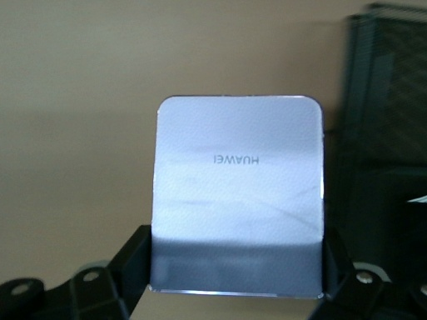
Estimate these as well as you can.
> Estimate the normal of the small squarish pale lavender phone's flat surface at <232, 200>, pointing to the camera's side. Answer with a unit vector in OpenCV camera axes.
(-0.21, -0.13, -0.97)
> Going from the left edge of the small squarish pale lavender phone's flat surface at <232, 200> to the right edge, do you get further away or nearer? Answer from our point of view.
nearer
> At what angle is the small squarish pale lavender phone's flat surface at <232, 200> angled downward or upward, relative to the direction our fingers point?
21 degrees up
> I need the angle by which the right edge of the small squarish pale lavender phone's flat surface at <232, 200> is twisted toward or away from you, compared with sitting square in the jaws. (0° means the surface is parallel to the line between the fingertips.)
4 degrees toward
